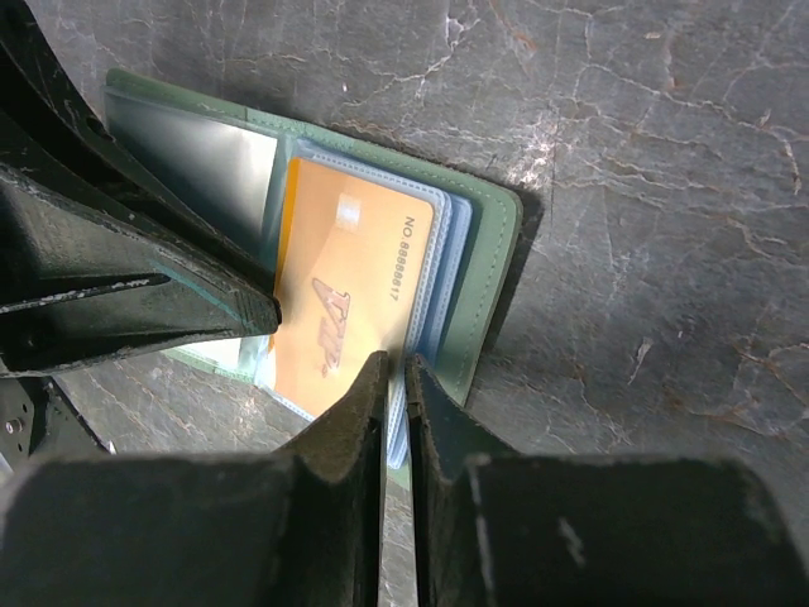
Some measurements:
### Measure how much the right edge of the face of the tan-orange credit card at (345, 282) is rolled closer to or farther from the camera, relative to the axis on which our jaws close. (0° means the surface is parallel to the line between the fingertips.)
Closer by 31°

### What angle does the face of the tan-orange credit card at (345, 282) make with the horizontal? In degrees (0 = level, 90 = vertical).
2°

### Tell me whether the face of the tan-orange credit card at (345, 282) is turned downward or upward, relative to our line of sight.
Down

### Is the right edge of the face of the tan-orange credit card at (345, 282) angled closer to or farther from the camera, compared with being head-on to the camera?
Closer

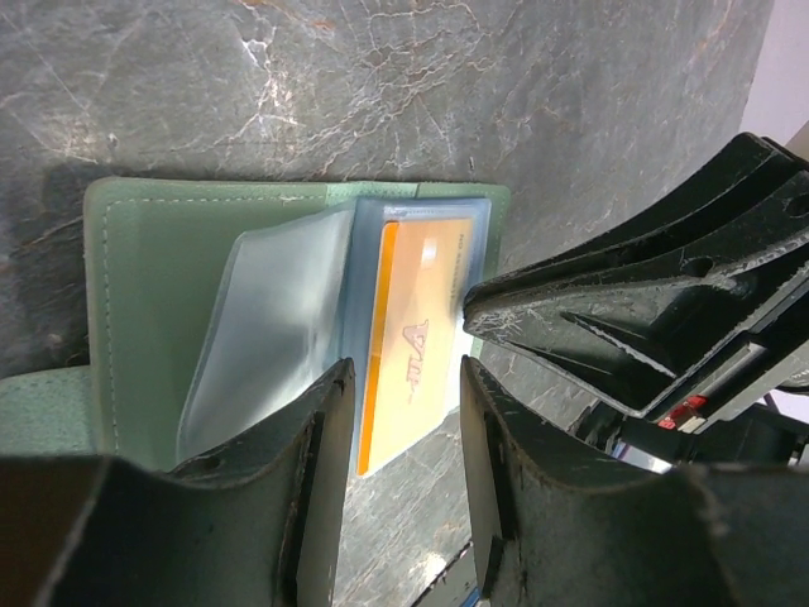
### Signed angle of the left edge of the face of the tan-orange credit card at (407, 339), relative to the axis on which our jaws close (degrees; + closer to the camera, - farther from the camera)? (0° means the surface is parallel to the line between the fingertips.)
51

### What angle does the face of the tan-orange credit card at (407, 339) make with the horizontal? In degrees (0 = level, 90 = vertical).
4°

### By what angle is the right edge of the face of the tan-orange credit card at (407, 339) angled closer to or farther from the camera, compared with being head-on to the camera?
Farther by 54°

